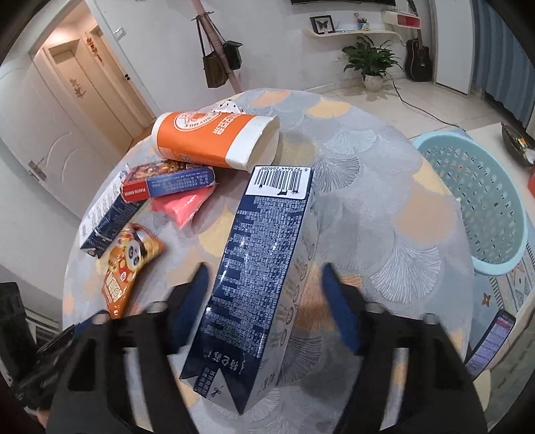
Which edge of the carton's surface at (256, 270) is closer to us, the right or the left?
The right edge.

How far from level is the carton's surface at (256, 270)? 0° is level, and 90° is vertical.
2°.

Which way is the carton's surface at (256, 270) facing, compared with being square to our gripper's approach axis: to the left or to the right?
To the left.

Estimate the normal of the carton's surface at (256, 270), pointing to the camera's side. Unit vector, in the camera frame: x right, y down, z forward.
x=-0.28, y=-0.44, z=-0.85

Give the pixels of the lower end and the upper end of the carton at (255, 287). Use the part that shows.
(218, 408) and (291, 162)

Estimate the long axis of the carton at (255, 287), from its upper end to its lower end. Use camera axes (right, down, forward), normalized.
x=-0.27, y=0.89, z=-0.38

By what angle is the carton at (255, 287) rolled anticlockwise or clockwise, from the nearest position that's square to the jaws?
Clockwise by 19°.

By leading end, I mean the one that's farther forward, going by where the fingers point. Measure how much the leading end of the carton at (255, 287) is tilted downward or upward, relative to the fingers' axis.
Upward by 52°.

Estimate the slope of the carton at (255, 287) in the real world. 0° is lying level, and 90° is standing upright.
1°.

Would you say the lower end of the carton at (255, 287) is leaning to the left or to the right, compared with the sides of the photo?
To the left.

